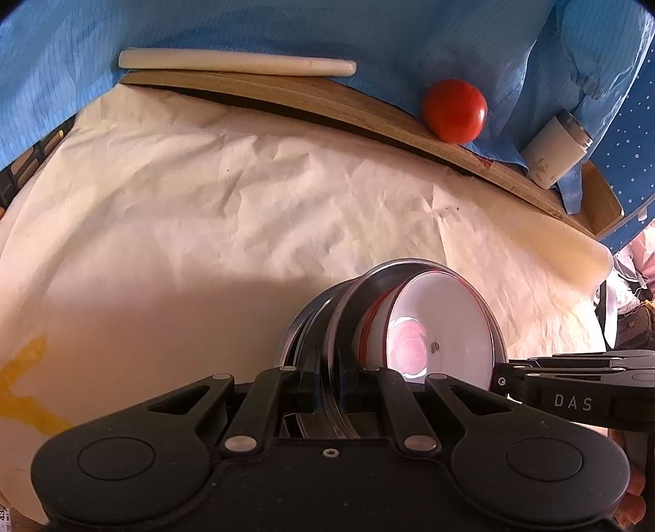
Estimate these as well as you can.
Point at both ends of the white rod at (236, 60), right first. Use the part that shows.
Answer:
(353, 78) and (117, 64)
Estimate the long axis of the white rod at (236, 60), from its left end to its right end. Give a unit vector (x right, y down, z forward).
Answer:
x=0.93, y=-0.01, z=0.37
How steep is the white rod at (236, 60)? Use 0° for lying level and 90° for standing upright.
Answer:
4 deg
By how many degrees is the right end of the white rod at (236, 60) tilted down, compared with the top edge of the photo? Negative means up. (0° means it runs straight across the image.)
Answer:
4
